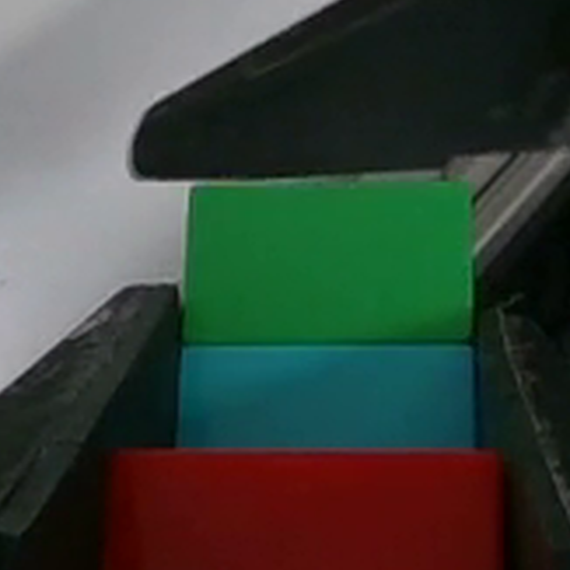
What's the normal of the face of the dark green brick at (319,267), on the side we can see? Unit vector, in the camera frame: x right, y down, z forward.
[-0.04, -0.32, -0.95]

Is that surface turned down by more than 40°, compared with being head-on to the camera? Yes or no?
no

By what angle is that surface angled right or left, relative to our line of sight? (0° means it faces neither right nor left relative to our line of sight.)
1° left

